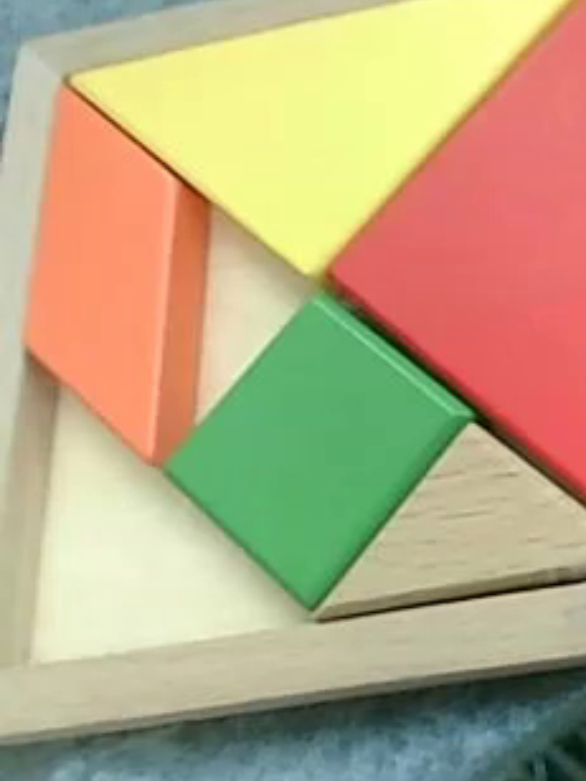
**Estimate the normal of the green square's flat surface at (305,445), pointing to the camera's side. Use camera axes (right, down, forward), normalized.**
x=-0.57, y=-0.31, z=-0.76

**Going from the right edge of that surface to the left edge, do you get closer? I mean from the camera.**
no

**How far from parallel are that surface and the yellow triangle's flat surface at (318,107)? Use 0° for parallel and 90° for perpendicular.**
2°

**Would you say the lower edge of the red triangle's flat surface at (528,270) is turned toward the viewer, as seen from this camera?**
yes

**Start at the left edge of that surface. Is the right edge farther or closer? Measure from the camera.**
closer

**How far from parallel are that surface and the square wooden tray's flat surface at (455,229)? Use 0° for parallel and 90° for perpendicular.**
1°

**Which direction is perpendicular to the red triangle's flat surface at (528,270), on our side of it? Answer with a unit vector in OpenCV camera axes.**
x=-0.54, y=-0.33, z=-0.77

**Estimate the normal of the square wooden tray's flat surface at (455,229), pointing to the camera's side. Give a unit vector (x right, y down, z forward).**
x=-0.56, y=-0.32, z=-0.77

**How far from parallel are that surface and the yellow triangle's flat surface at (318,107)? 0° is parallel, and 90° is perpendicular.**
2°

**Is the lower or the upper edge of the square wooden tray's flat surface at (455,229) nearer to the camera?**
lower

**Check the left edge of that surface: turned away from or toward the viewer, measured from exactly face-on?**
away

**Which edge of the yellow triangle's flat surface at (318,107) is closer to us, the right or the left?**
right

